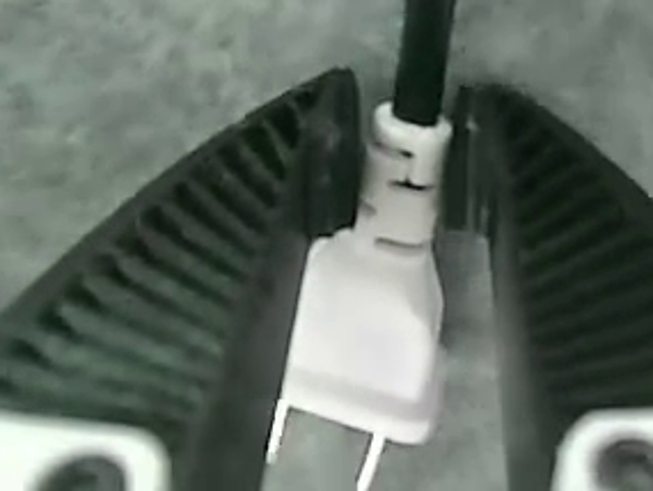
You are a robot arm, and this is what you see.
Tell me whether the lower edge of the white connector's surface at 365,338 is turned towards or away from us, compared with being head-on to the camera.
Away
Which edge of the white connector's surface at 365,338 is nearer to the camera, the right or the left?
Right
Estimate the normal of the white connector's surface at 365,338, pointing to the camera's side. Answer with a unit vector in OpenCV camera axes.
(-0.26, 0.39, -0.88)
